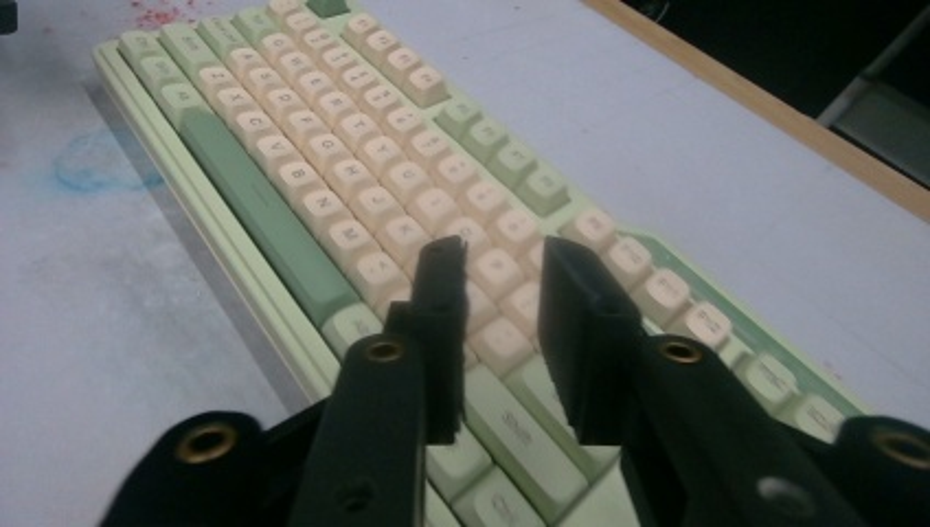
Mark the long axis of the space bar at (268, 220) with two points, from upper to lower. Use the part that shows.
(187, 115) and (339, 312)
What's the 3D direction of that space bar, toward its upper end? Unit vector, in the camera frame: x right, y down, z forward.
x=-0.64, y=-0.67, z=0.37
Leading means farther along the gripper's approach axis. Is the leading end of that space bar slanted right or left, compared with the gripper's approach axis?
left
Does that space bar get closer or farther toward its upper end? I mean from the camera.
farther
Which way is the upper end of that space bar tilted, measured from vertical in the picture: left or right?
left
